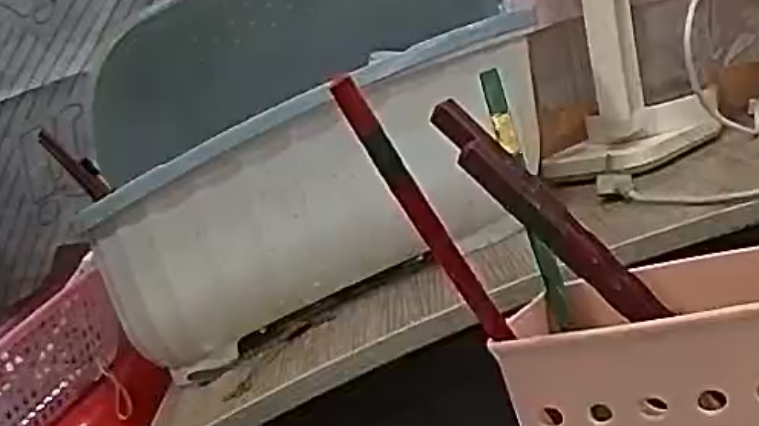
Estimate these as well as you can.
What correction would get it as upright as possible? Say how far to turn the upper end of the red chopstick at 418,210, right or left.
Turn it 14 deg right

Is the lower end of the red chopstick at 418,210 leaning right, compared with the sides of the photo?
Yes

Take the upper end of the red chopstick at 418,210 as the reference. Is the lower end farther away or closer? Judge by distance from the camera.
Farther away

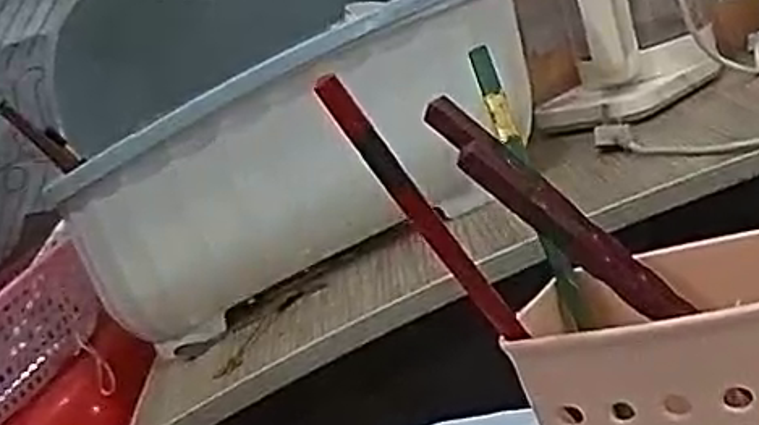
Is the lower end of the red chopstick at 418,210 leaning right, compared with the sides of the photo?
Yes

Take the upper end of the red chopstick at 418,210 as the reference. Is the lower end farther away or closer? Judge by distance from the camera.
Farther away

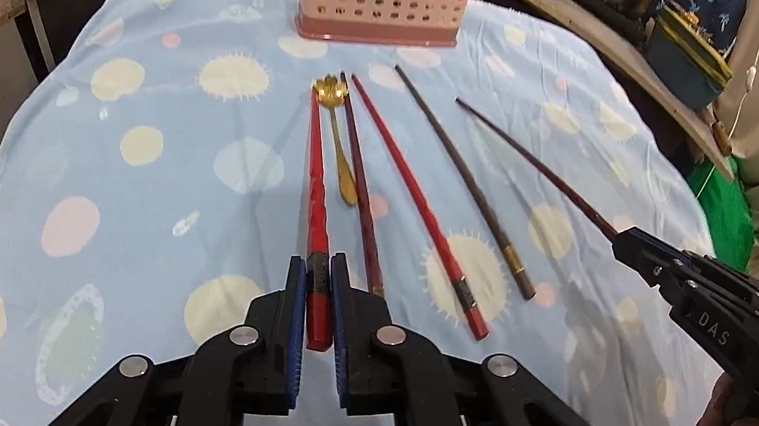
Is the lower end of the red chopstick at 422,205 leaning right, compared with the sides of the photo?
Yes

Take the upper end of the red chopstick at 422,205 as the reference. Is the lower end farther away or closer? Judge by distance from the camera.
Closer

